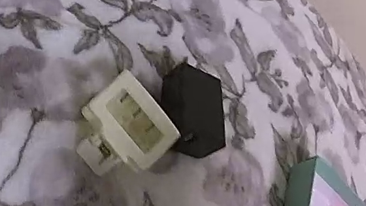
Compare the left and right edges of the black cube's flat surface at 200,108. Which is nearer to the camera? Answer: left
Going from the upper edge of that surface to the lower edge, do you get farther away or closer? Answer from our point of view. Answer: closer
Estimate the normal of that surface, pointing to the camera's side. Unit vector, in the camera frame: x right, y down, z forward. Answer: (0.61, -0.43, -0.67)
